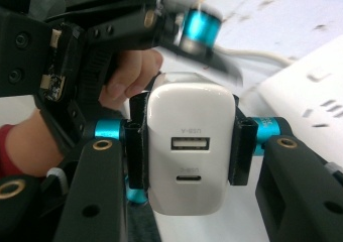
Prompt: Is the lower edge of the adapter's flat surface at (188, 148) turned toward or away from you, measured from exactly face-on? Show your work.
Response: Normal (right, down, forward): [0.02, 0.28, -0.96]
Result: Away from me.

